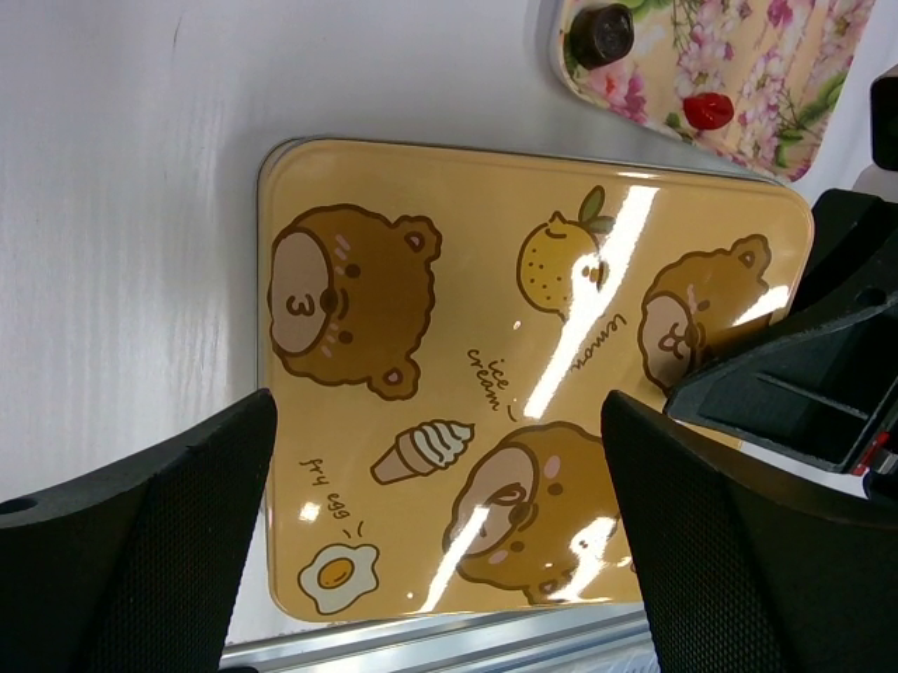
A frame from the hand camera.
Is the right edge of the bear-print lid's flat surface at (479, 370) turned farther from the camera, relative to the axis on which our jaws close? Yes.
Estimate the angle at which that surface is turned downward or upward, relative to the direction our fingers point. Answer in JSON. {"direction": "up", "degrees": 29}
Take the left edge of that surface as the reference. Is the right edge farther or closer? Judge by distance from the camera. Farther.
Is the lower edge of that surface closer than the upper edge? No.
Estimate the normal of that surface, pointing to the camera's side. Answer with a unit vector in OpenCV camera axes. [0.17, 0.35, -0.92]
